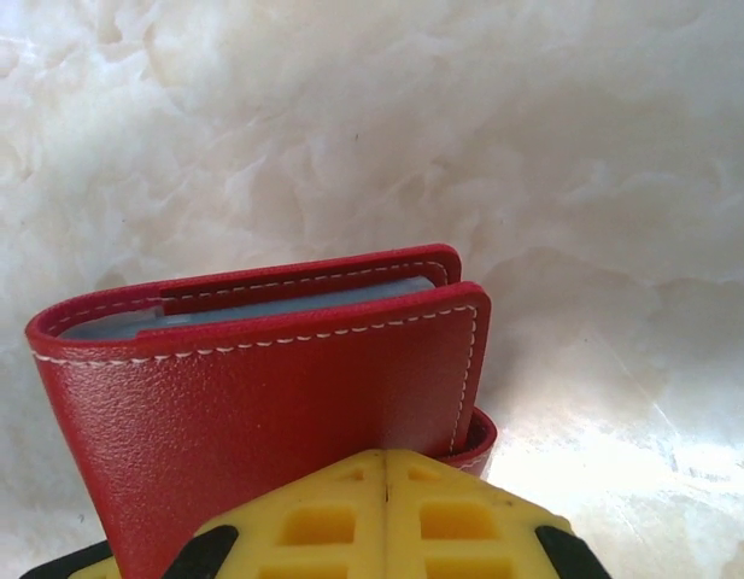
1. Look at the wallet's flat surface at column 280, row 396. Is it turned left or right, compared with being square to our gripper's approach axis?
right
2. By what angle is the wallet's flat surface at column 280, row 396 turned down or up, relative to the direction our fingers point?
4° down
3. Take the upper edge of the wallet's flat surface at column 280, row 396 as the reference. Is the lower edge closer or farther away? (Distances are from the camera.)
farther away
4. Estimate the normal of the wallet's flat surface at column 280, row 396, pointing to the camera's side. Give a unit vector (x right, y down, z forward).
x=0.24, y=0.46, z=-0.85
